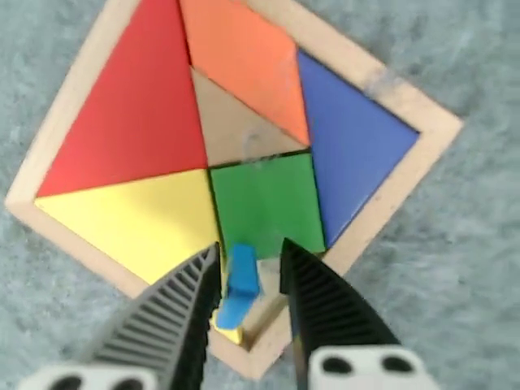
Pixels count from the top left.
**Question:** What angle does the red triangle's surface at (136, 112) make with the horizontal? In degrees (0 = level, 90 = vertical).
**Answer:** 3 deg

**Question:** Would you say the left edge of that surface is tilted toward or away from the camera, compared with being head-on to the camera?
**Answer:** Away

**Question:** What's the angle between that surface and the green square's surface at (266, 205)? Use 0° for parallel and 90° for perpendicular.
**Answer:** 4 deg

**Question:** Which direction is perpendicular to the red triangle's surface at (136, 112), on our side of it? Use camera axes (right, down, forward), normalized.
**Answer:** [-0.14, 0.18, -0.97]

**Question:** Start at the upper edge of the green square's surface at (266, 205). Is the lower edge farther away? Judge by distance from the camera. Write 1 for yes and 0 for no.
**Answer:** 1

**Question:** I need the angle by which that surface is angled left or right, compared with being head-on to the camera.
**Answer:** Left by 3 deg

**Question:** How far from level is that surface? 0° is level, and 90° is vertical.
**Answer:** 1 deg

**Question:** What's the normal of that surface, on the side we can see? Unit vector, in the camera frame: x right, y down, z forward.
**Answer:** [-0.07, 0.20, -0.98]

